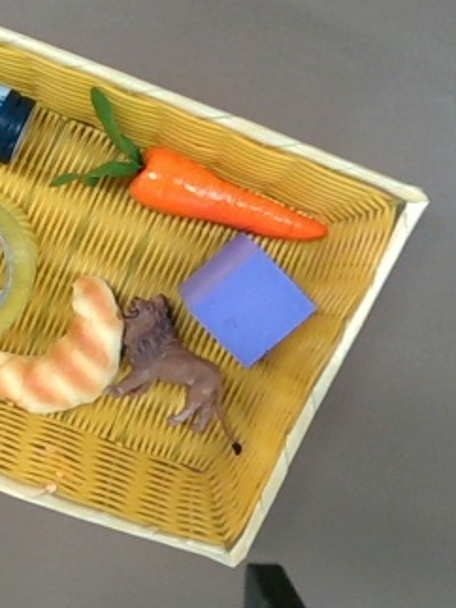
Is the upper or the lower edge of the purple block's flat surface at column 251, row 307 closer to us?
The upper edge.

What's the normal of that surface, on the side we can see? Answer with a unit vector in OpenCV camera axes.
[0.06, 0.22, -0.97]

